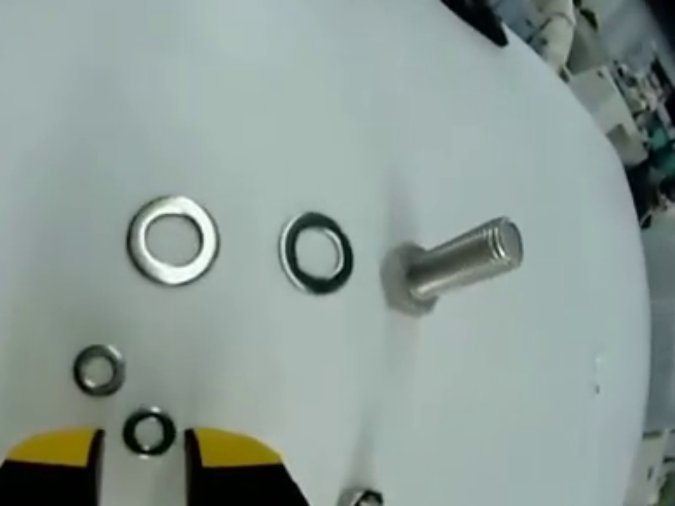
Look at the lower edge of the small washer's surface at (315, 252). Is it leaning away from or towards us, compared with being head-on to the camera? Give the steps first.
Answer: Normal (right, down, forward): [0.50, -0.28, -0.82]
Result: towards
